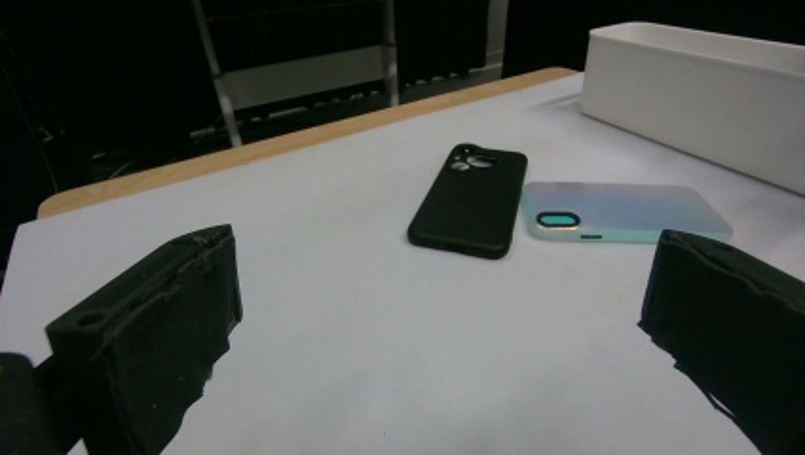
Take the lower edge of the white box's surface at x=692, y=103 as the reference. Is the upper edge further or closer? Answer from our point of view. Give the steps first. Normal (right, down, forward): x=-0.86, y=0.37, z=-0.36
Result: Closer
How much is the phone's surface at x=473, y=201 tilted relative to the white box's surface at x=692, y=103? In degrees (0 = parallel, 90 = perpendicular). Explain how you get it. Normal (right, down, forward): x=-0.02, y=-0.80, z=-0.60
Other normal: x=-0.86, y=0.37, z=-0.36
Result: 87 deg
